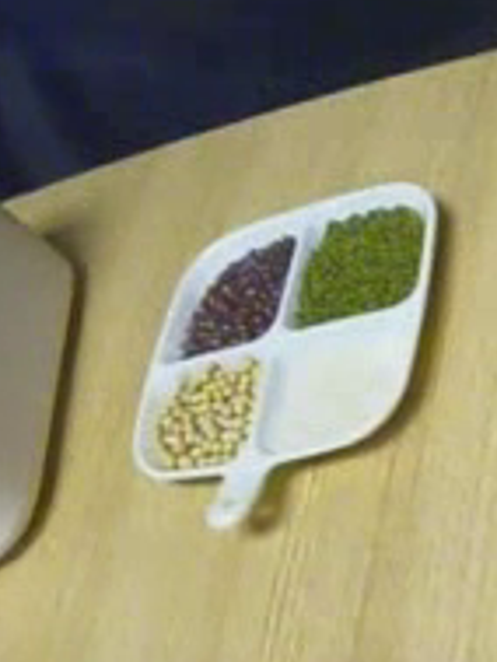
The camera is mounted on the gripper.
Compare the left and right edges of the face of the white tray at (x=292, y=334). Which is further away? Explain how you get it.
Normal (right, down, forward): x=-0.59, y=-0.57, z=-0.58
Result: left
